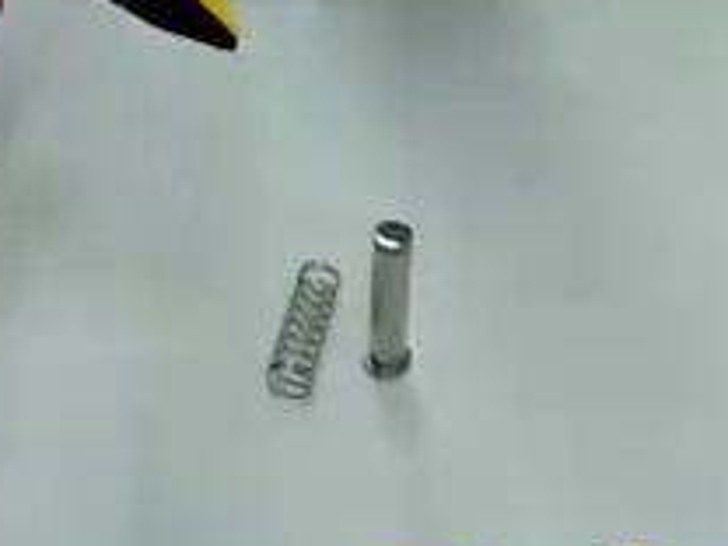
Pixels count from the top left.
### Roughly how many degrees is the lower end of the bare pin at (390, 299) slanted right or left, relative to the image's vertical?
2° left

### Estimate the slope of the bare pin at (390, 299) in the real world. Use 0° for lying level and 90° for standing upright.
89°

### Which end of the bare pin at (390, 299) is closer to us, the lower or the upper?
upper

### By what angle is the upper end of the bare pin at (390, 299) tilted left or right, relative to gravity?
0°

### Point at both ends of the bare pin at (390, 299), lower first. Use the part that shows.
(387, 376) and (393, 221)

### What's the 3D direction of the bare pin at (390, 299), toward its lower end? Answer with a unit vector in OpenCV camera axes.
x=-0.01, y=0.71, z=0.70

